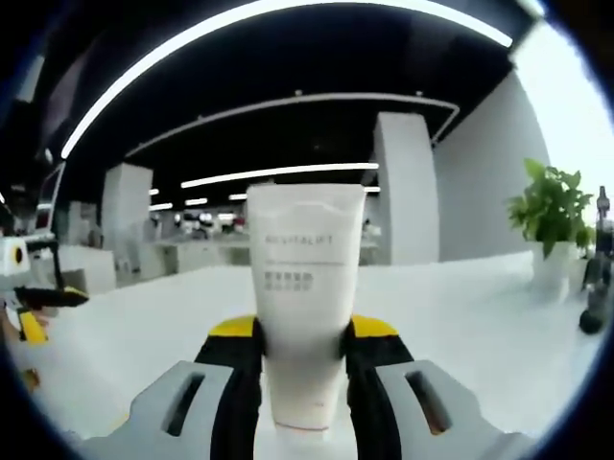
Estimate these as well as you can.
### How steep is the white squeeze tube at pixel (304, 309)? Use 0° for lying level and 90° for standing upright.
86 degrees

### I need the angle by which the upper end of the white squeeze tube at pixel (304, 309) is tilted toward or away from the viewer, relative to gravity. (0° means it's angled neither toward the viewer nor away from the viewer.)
3 degrees toward

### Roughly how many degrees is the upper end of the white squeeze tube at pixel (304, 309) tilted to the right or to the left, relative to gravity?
3 degrees right

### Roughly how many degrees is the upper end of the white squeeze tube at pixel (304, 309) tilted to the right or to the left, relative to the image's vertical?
1 degree right

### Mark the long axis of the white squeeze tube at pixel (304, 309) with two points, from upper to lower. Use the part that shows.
(306, 182) and (302, 432)

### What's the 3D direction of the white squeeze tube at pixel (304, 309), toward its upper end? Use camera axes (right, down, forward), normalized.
(0.02, -1.00, -0.05)

